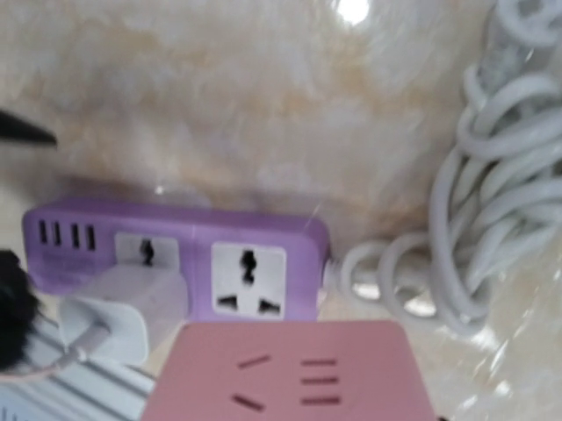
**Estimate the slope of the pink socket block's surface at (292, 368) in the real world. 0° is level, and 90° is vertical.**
86°

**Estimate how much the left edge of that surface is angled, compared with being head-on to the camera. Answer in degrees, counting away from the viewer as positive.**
3

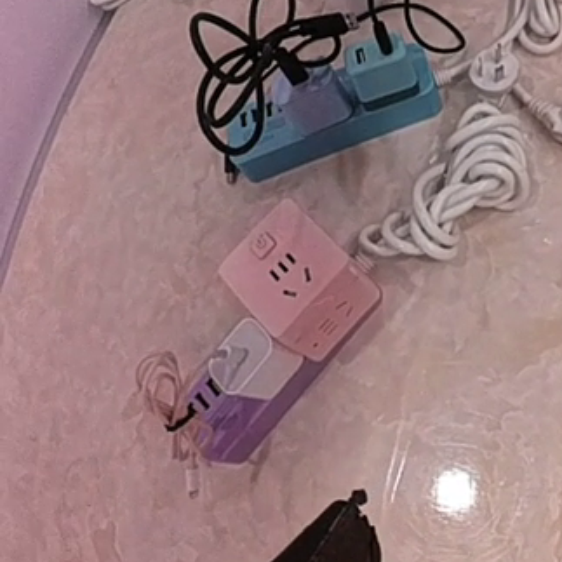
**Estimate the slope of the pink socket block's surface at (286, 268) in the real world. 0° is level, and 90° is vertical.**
1°

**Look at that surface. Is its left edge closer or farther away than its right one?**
Farther away

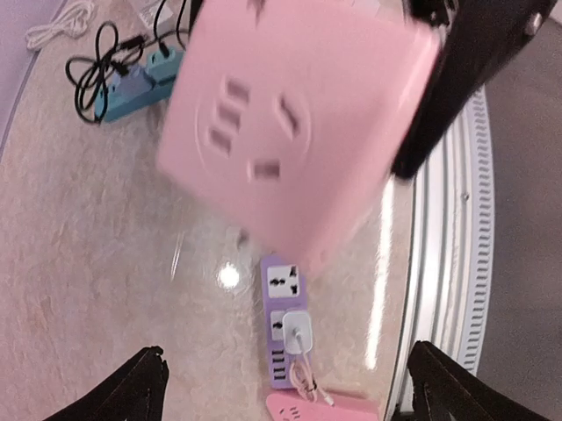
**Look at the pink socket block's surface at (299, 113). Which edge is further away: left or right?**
Left

